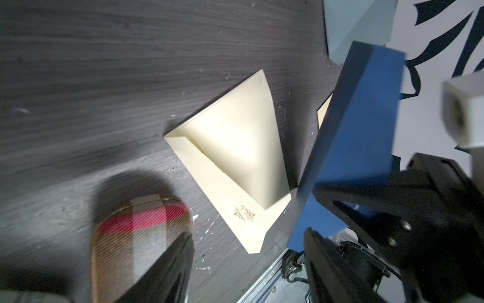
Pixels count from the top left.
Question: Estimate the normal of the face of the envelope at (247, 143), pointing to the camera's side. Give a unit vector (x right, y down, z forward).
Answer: x=0.63, y=0.35, z=-0.69

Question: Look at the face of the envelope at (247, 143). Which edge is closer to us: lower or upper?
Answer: Upper.

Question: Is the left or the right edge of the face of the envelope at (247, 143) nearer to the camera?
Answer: Left.

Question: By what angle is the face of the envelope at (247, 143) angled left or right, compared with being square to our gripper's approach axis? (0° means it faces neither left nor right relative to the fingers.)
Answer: Right by 41 deg.

